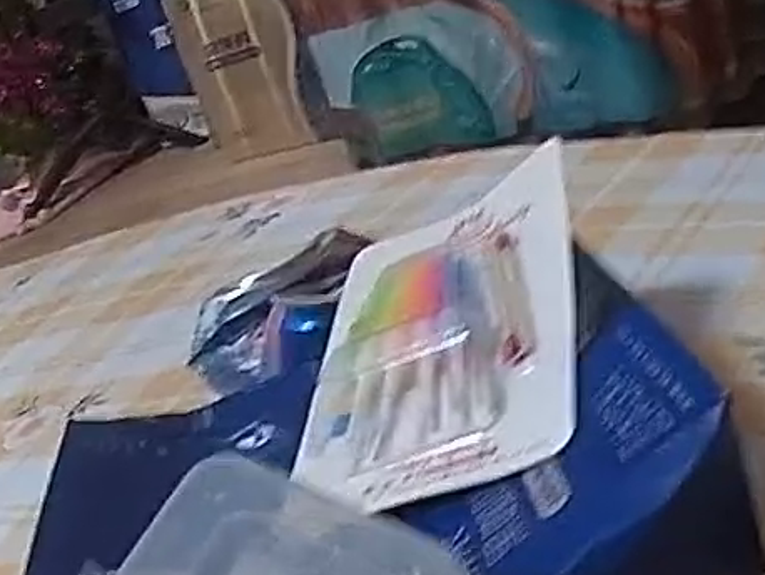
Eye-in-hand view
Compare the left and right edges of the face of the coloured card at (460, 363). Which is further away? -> The left edge
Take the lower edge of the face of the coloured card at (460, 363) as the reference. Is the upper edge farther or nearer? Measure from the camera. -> Farther
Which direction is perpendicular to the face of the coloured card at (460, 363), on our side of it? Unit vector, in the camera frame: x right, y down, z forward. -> x=-0.50, y=-0.69, z=-0.52
